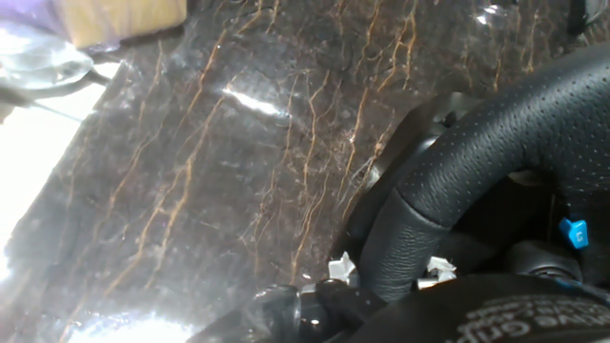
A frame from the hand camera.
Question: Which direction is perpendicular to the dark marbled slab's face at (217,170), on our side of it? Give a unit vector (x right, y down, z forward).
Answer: [0.21, -0.40, -0.89]

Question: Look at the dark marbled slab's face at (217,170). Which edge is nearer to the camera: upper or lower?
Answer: lower

